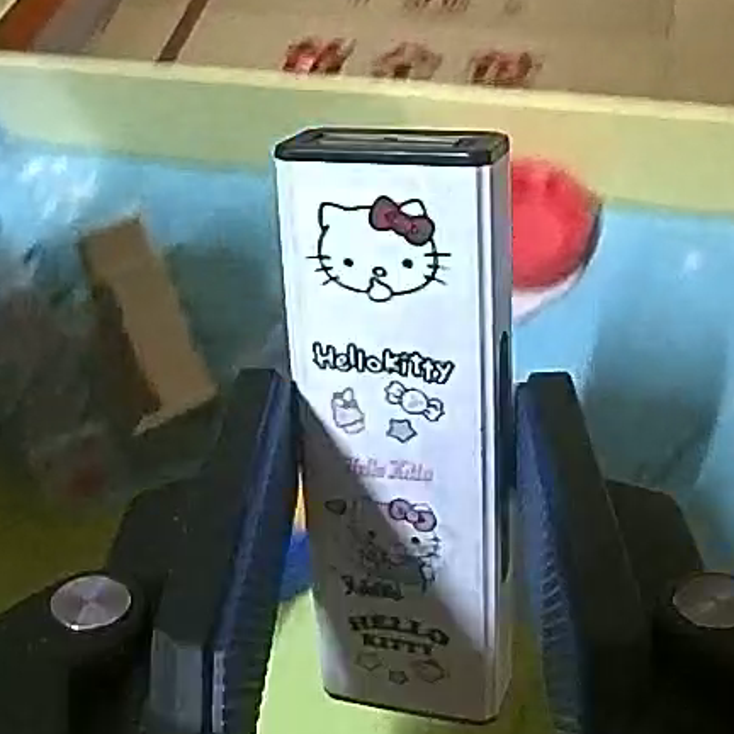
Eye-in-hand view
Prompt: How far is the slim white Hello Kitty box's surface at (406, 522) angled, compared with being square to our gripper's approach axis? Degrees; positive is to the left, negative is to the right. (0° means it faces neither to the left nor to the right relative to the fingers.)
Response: 17

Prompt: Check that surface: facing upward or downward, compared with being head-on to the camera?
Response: down

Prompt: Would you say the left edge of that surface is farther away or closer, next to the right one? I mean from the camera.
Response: farther away

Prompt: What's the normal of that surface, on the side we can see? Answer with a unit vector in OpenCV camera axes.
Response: [-0.31, 0.24, -0.92]

